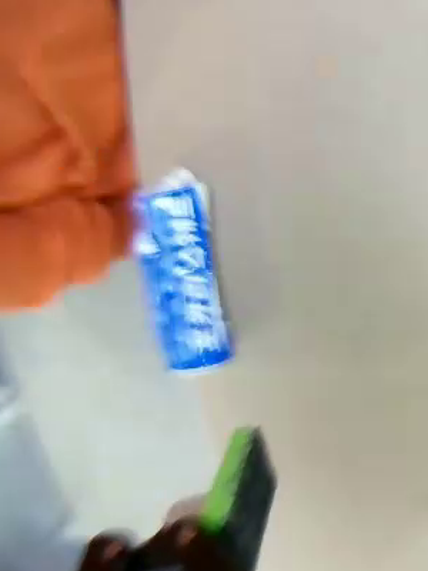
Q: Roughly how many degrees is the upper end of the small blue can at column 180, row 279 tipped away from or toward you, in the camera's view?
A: 5 degrees toward
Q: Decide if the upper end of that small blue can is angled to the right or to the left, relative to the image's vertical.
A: left
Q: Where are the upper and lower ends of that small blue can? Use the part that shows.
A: column 164, row 188 and column 199, row 369
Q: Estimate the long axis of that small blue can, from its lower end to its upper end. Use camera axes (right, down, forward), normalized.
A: (-0.19, -0.98, -0.11)
